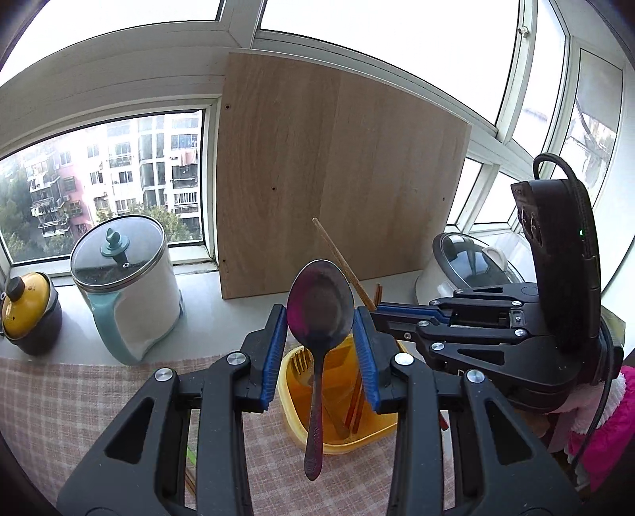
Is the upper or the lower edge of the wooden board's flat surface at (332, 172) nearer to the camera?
The upper edge.
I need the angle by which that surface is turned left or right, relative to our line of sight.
Right by 27°.
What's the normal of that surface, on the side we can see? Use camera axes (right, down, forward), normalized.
[0.39, 0.51, -0.77]
